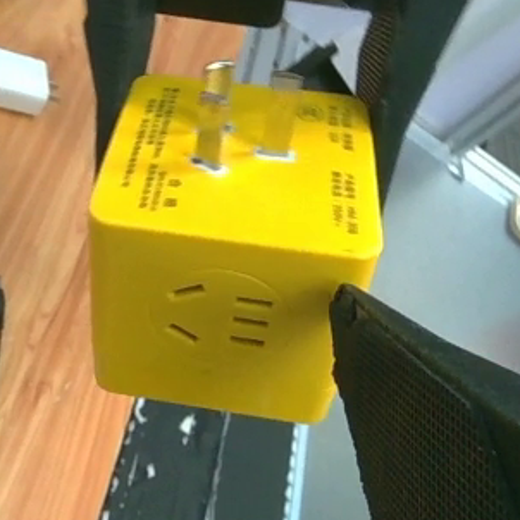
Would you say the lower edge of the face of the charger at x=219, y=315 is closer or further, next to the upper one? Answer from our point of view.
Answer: Further
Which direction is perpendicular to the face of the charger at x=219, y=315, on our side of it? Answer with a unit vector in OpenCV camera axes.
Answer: (-0.04, 0.68, -0.73)
